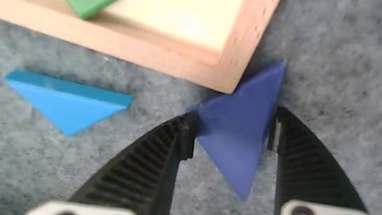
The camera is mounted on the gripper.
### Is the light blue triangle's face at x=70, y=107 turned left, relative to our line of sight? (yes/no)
yes

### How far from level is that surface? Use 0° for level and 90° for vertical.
2°

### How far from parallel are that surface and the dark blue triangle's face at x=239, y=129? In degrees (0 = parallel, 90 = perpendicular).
6°

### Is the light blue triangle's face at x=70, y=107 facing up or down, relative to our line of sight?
down

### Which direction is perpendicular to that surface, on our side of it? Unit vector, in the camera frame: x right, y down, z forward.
x=-0.13, y=0.67, z=-0.73

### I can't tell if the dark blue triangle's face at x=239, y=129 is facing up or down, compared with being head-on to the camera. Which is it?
down

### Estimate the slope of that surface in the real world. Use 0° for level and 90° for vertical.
6°

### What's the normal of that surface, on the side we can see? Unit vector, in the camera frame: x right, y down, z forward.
x=-0.22, y=0.62, z=-0.75

